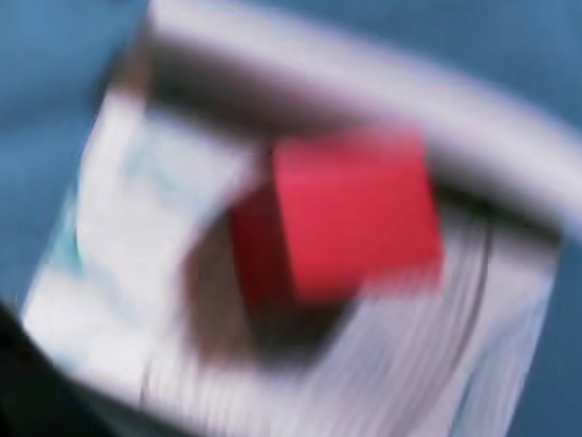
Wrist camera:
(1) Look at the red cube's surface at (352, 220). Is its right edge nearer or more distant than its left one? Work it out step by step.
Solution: Normal (right, down, forward): x=0.38, y=-0.09, z=-0.92
Result: More distant.
